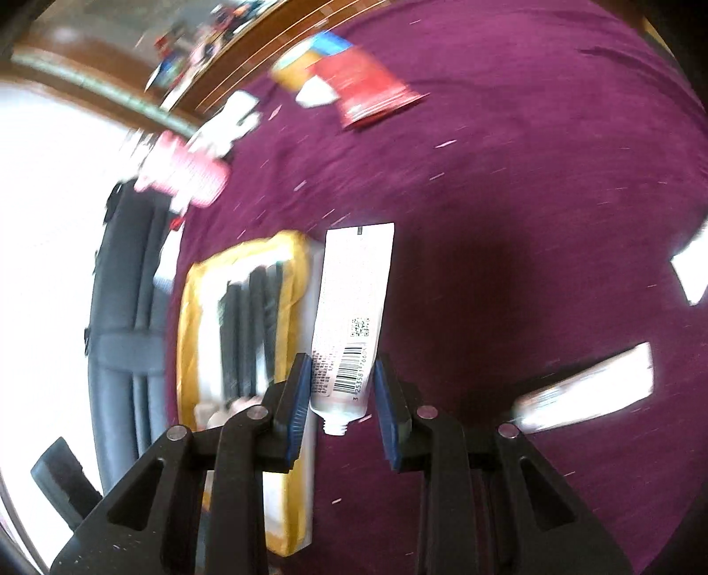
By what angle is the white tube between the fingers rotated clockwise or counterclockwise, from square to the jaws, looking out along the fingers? 8° CW
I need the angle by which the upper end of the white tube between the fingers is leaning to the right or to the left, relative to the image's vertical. 8° right
